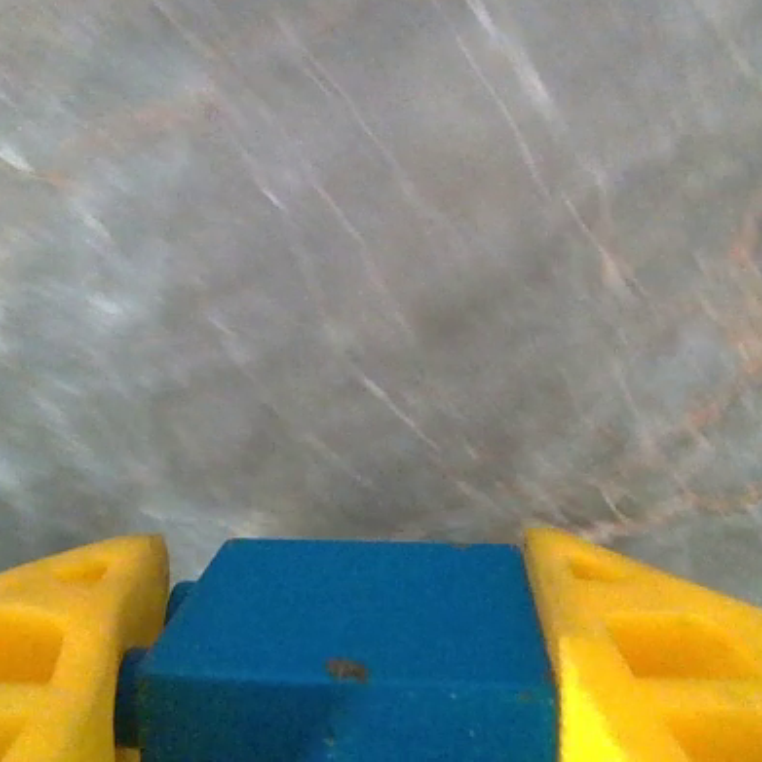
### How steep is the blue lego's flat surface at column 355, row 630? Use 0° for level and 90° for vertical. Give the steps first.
Normal (right, down, forward): [0.05, -0.97, -0.24]
Up: [-0.12, 0.12, -0.99]
Result: 83°.

